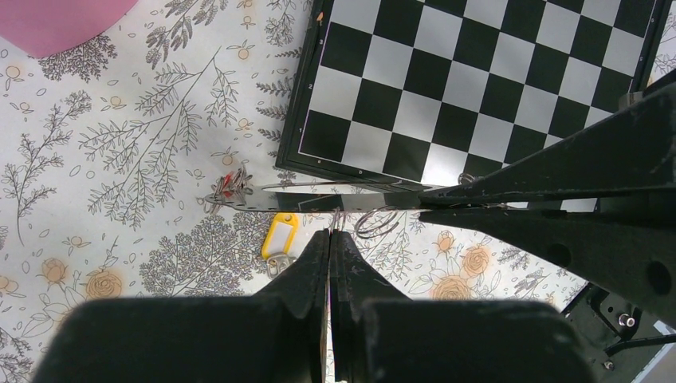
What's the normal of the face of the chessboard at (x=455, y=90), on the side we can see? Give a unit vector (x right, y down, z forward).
(0.15, 0.10, -0.98)
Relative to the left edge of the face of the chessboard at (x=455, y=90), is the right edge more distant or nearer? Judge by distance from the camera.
More distant
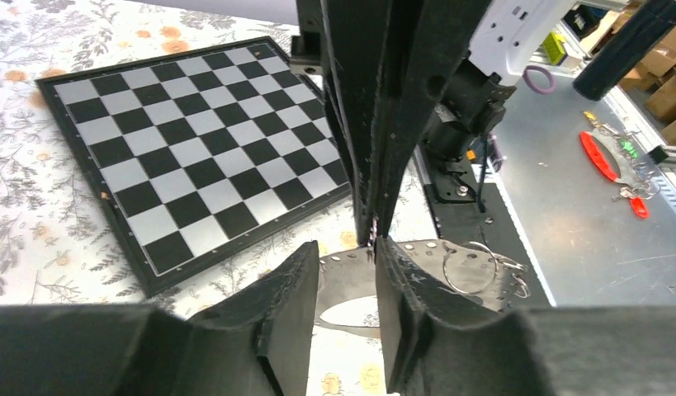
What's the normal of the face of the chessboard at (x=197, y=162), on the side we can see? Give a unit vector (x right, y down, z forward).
(0.21, -0.57, -0.79)
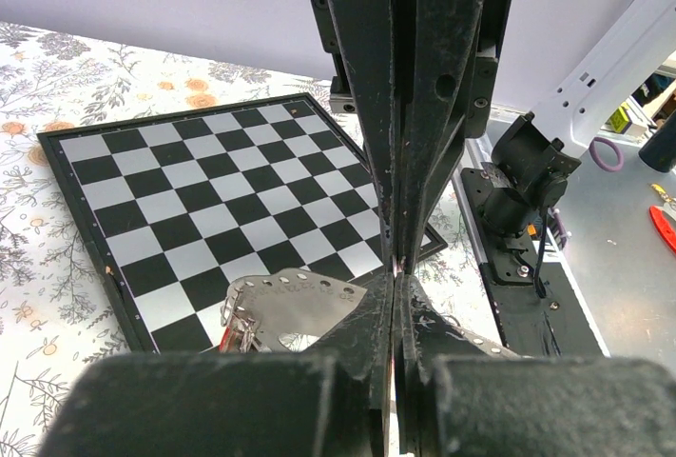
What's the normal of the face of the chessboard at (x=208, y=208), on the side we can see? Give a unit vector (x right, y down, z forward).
(0.16, -0.65, -0.75)
